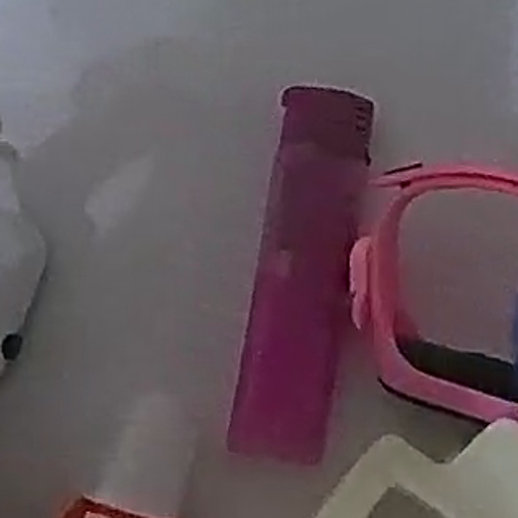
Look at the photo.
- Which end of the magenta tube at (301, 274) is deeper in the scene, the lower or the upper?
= The upper end.
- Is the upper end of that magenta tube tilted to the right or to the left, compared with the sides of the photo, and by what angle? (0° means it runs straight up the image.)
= 9 degrees to the right.
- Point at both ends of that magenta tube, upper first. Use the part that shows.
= (328, 88) and (269, 459)
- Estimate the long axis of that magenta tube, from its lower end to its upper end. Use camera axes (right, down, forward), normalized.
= [0.16, -0.97, 0.20]
